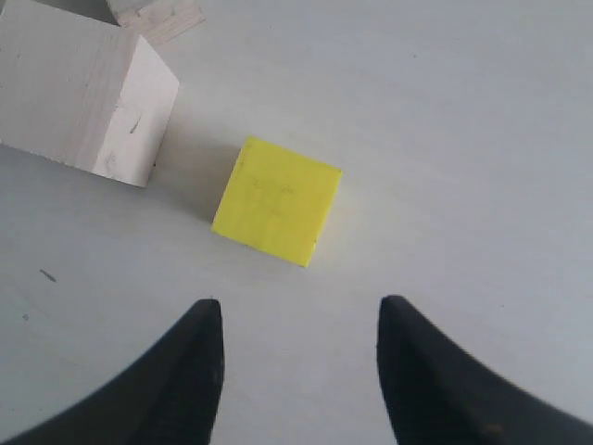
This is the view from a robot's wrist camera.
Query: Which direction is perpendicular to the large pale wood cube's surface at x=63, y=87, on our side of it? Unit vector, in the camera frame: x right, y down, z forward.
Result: x=-0.04, y=-0.01, z=-1.00
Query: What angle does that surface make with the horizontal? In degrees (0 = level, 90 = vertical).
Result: 1 deg
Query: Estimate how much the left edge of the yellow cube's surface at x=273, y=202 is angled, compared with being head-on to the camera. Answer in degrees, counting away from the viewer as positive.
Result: 5
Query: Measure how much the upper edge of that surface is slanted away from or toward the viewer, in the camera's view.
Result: 4 deg away
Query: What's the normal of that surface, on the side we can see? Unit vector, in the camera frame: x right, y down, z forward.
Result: x=-0.03, y=-0.03, z=-1.00
